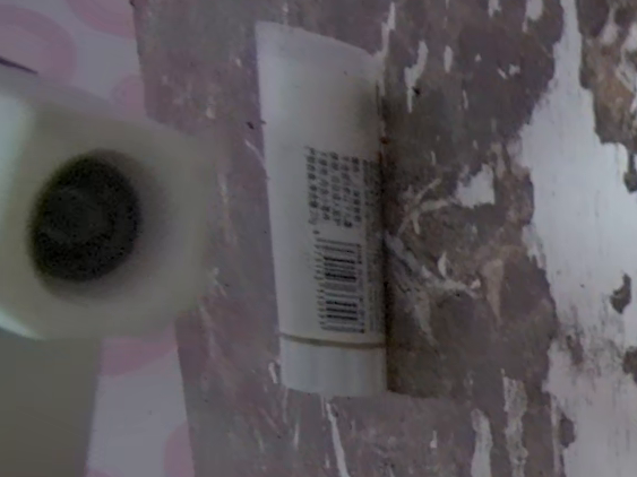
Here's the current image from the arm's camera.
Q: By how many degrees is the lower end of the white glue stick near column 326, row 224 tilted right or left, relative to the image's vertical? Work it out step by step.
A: Ends: lower column 336, row 395; upper column 314, row 34
Result: right by 3°
